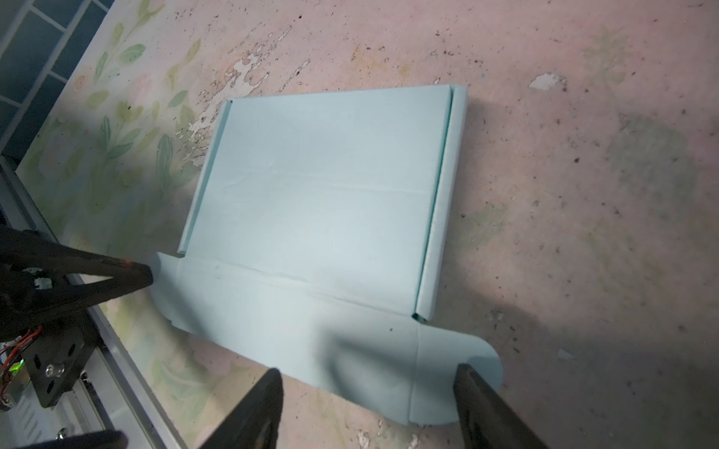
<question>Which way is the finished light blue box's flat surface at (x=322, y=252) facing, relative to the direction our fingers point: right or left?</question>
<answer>Left.</answer>
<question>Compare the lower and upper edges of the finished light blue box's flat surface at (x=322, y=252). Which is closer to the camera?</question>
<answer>Lower.</answer>
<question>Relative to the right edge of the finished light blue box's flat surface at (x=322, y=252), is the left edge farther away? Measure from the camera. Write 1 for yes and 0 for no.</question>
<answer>1</answer>
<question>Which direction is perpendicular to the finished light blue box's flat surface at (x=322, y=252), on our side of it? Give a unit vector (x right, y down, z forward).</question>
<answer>[-0.34, -0.24, -0.91]</answer>
